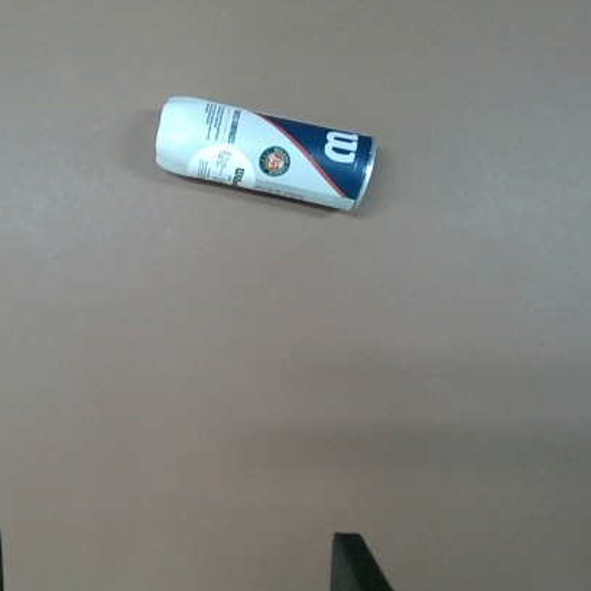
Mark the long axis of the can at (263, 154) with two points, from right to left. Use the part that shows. (368, 183) and (158, 125)
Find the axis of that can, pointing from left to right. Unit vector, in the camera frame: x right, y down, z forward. x=0.95, y=0.27, z=0.15
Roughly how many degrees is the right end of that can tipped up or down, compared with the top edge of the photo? Down by 15 degrees.
